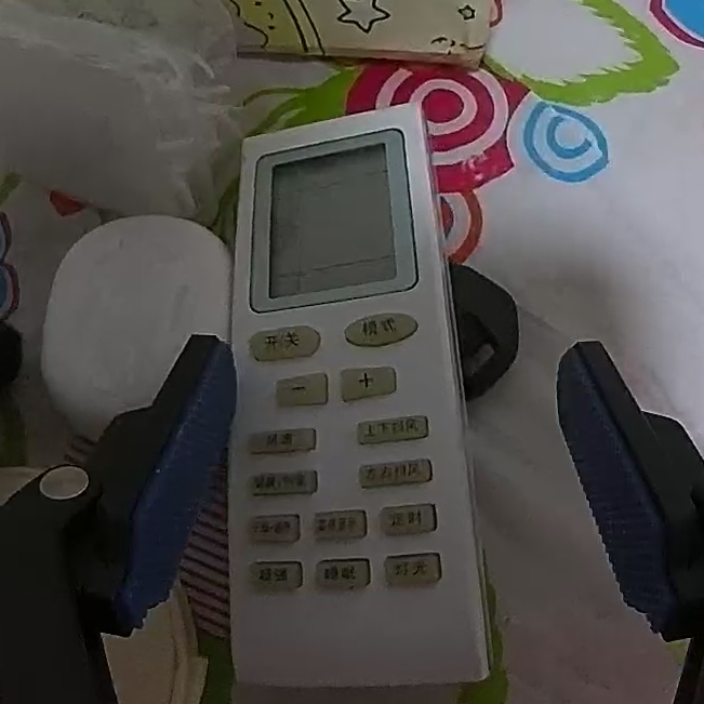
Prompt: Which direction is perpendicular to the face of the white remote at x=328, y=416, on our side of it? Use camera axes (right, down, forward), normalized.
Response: x=-0.41, y=-0.35, z=-0.85

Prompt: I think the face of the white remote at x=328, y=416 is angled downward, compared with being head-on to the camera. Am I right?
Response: Nope

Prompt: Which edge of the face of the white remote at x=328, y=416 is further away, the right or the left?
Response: Left

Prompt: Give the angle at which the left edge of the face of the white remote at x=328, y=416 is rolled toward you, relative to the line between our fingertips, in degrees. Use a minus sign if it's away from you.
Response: -21

